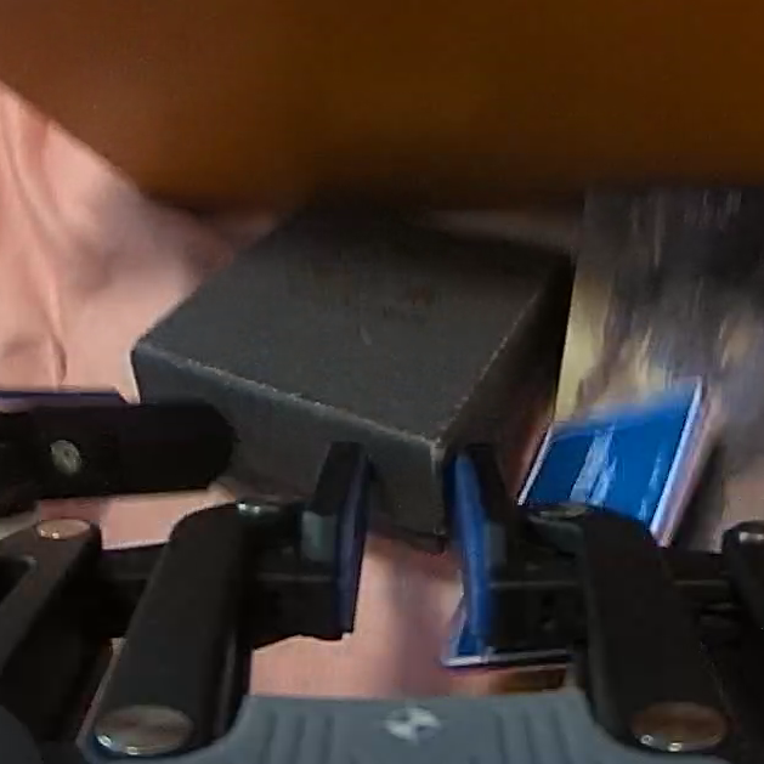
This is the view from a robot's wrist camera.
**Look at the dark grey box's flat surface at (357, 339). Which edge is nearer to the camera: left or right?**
right

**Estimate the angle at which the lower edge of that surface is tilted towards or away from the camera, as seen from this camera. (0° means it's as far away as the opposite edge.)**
towards by 50°

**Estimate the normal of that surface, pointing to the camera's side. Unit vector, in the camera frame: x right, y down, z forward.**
[-0.10, -0.73, -0.68]

